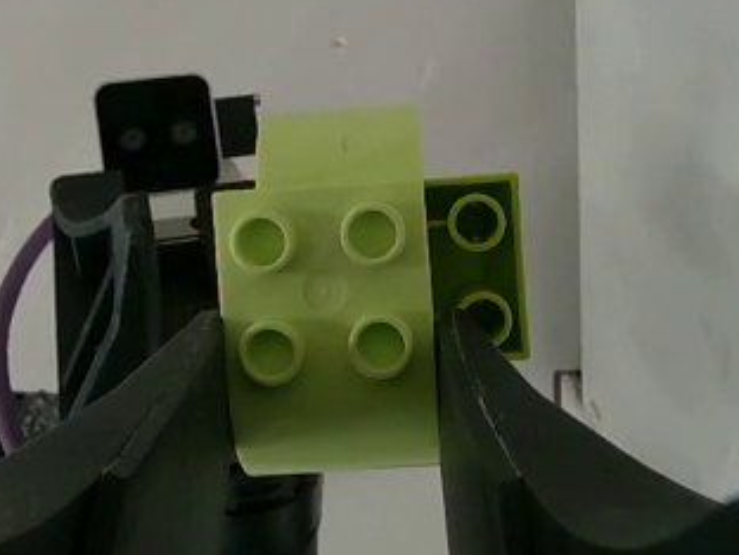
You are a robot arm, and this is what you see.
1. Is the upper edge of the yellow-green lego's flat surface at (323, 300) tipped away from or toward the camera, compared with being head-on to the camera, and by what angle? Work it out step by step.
Normal (right, down, forward): (-0.06, 0.07, -1.00)
Result: Toward by 5 degrees
